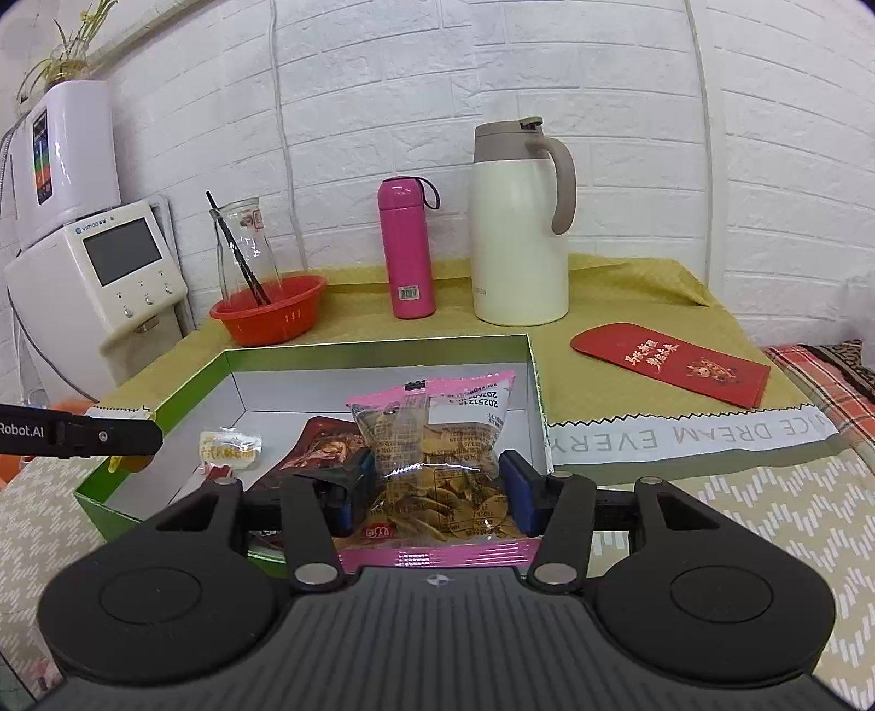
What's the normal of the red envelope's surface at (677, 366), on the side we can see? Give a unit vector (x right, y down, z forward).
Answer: x=-0.12, y=-0.90, z=-0.42
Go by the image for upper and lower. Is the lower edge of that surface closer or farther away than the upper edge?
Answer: Closer.
